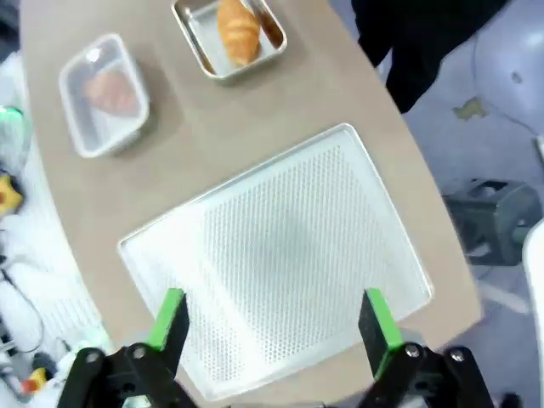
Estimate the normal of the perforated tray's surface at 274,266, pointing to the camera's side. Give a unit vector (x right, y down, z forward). (-0.06, -0.02, -1.00)
